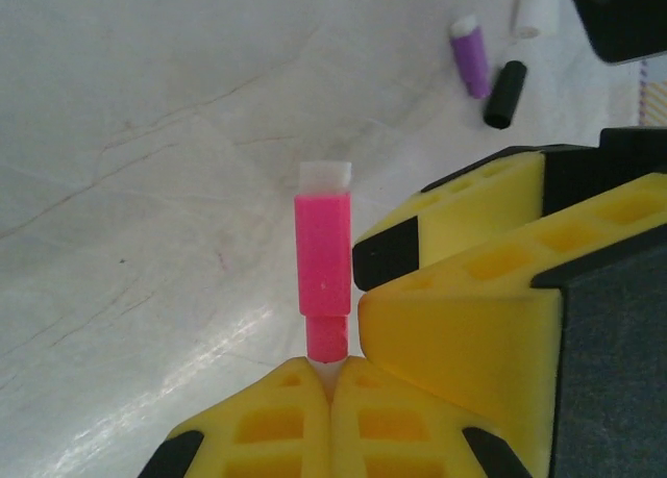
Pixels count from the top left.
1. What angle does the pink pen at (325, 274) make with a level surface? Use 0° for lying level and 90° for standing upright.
1 deg.
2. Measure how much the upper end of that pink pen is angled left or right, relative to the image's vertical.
Left by 1 deg.
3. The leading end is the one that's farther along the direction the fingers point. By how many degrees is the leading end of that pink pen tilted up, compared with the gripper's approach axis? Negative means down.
75
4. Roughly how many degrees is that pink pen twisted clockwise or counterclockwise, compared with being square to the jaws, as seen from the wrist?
Counterclockwise by 1 deg.
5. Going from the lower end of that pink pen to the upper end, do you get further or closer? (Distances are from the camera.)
Closer.
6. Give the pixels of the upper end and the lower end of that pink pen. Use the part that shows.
(322, 161) and (328, 393)
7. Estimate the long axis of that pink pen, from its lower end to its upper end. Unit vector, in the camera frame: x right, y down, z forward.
(-0.02, -0.98, -0.21)
